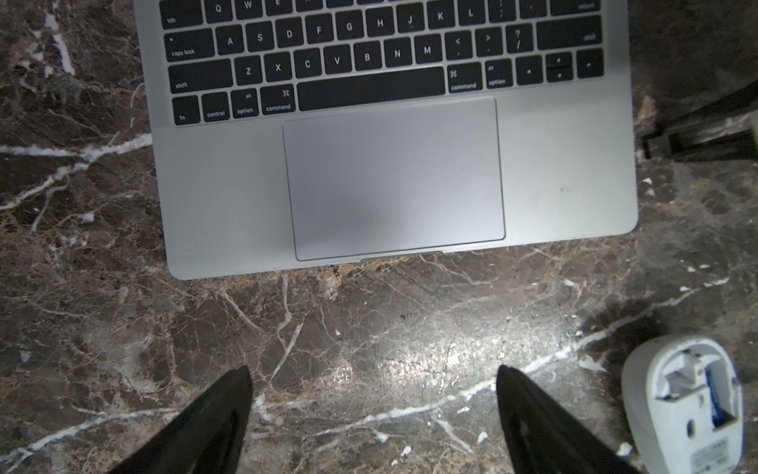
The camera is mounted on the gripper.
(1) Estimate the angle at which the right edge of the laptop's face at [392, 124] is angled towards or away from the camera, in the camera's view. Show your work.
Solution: Normal (right, down, forward): (0.01, 0.10, -1.00)
Result: Away by 3°.
